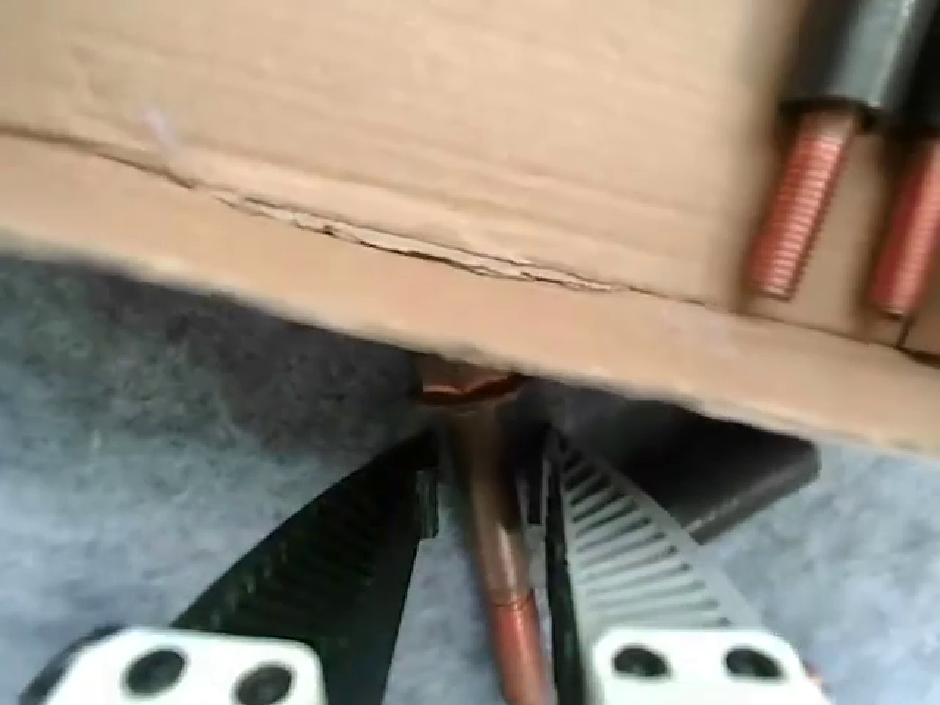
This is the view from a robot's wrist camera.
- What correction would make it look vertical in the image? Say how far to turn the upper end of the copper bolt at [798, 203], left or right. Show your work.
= Ends: upper [836, 105]; lower [762, 293]
Result: Turn it 22 degrees left.
